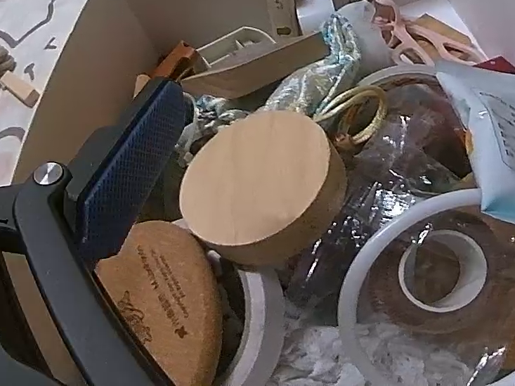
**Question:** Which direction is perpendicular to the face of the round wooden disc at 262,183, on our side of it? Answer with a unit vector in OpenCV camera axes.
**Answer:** (-0.47, -0.54, -0.70)

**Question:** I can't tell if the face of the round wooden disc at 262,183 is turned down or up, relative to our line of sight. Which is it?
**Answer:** up

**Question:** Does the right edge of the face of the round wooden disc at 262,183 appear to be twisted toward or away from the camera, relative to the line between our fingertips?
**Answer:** toward

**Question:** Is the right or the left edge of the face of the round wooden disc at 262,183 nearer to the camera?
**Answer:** right

